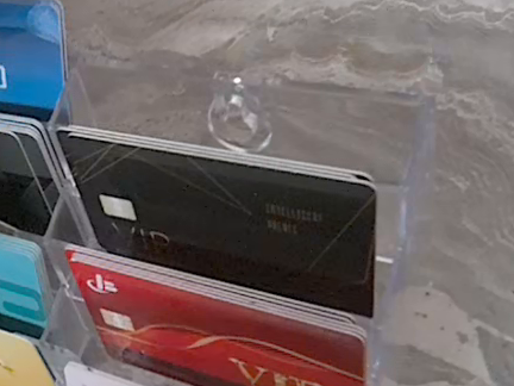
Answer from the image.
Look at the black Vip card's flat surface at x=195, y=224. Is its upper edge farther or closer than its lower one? closer
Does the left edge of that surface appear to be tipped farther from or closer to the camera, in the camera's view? farther
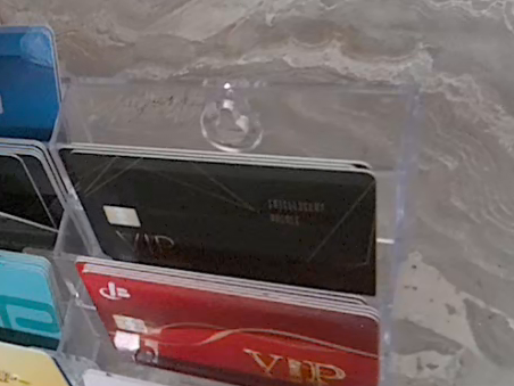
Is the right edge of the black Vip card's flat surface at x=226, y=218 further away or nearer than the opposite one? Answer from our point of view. nearer
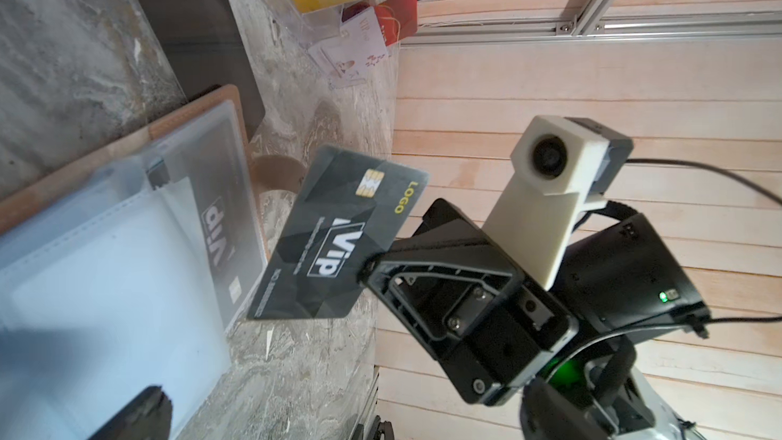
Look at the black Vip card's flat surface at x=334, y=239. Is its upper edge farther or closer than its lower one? closer
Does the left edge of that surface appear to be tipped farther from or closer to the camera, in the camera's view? closer
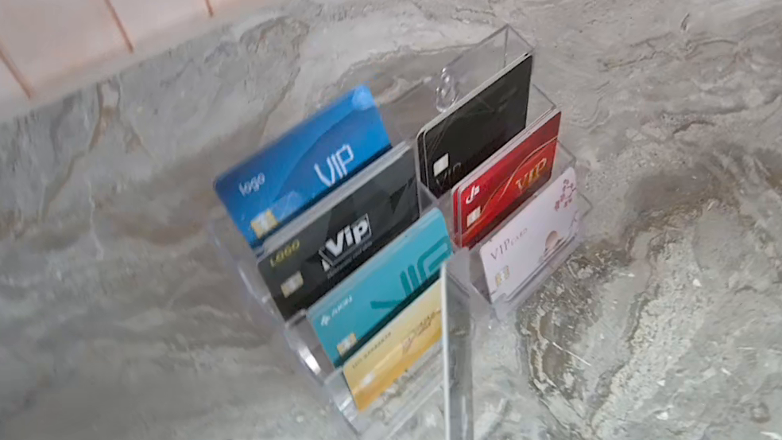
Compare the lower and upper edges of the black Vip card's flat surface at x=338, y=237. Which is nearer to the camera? upper
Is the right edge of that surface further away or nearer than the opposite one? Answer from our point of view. further away
